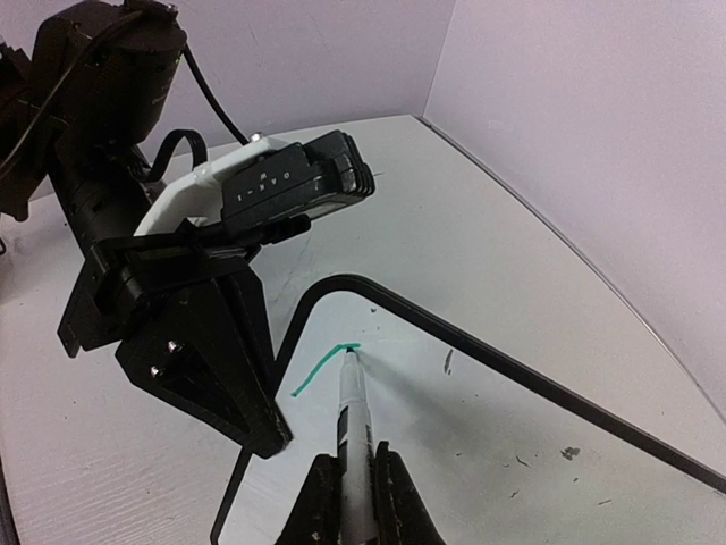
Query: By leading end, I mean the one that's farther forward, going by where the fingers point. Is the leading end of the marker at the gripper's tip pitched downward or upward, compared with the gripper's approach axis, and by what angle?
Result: Down by 5°
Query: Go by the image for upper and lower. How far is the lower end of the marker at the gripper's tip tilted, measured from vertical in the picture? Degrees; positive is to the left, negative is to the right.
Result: -3
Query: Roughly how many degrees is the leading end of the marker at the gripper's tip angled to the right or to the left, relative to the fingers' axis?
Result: Left by 2°
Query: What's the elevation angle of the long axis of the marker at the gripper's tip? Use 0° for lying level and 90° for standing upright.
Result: 27°
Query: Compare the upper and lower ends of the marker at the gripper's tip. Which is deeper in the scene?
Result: Upper
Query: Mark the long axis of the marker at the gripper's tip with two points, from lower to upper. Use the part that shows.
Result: (359, 544) and (351, 352)
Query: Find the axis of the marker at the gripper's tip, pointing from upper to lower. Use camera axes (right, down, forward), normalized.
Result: x=0.05, y=0.36, z=-0.93
